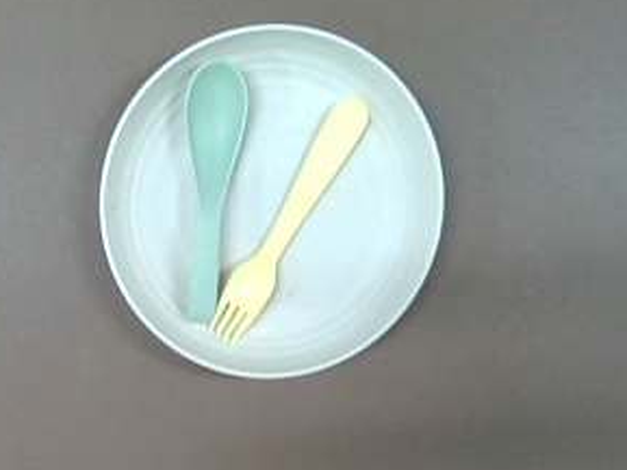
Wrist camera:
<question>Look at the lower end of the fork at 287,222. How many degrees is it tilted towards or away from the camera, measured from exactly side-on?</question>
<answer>towards by 6°</answer>
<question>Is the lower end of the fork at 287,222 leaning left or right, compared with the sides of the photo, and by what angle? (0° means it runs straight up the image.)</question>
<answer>left by 31°</answer>
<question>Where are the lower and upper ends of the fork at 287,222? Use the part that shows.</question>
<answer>220,337 and 361,98</answer>
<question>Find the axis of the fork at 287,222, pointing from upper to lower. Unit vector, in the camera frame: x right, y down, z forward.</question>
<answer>x=-0.51, y=0.85, z=-0.10</answer>
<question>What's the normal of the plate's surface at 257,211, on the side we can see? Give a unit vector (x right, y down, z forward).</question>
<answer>x=0.13, y=-0.03, z=-0.99</answer>
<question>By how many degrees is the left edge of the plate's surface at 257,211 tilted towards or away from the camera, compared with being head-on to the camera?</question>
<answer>towards by 4°</answer>
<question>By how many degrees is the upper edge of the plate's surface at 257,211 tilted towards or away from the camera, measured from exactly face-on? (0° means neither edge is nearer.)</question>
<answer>away by 3°</answer>
